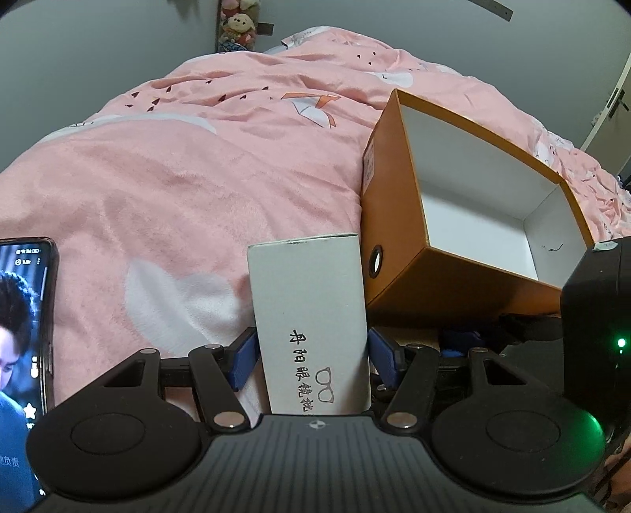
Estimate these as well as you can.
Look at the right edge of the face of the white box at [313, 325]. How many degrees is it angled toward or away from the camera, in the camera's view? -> toward by 2 deg
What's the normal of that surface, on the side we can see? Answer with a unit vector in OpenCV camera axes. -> [-0.02, -0.01, -1.00]
